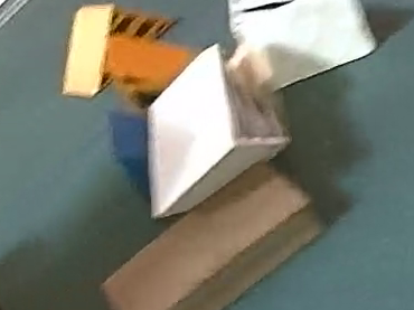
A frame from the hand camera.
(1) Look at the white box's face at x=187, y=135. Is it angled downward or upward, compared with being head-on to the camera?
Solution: up
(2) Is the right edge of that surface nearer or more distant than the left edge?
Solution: nearer
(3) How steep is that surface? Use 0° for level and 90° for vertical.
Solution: 20°
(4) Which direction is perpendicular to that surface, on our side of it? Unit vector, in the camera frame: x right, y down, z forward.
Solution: [-0.68, -0.47, -0.57]
